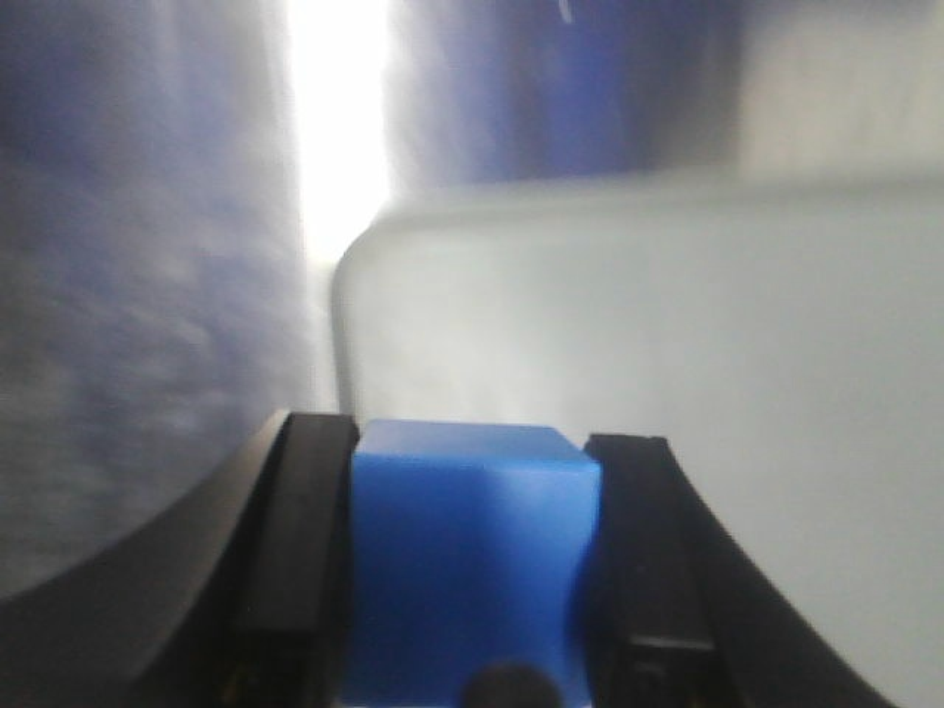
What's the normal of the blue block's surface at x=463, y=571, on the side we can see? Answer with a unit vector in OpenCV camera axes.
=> x=-0.11, y=0.17, z=-0.98
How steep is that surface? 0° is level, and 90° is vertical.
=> 25 deg
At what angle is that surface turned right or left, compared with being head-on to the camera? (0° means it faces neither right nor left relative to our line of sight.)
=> 8 deg left
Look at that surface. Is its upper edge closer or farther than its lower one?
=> closer
